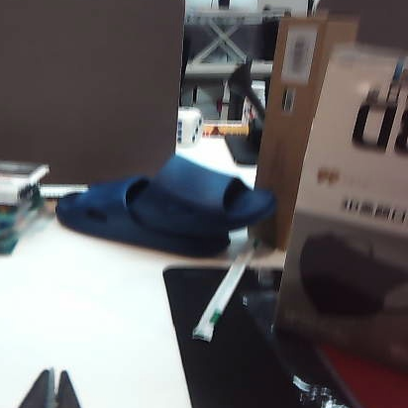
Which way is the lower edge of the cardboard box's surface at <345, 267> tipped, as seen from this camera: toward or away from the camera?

Away

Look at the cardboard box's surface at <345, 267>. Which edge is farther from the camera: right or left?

Left

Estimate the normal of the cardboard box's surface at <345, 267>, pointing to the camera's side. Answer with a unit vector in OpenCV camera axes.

[-0.41, 0.29, -0.86]

